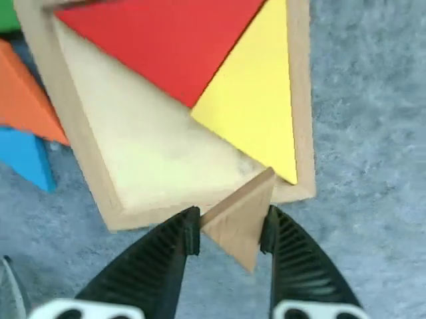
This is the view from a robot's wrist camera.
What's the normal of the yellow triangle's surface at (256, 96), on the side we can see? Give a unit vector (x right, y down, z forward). [-0.02, 0.43, -0.90]
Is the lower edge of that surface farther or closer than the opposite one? Farther.
